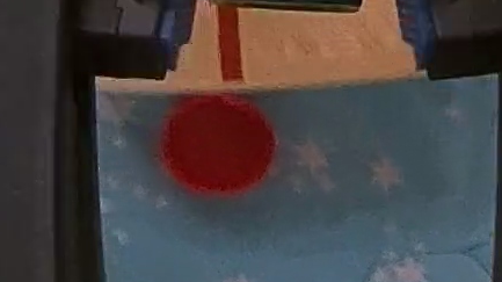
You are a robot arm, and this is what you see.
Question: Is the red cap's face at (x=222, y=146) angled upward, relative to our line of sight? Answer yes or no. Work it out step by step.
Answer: Normal (right, down, forward): x=0.28, y=0.19, z=-0.94
Result: No.

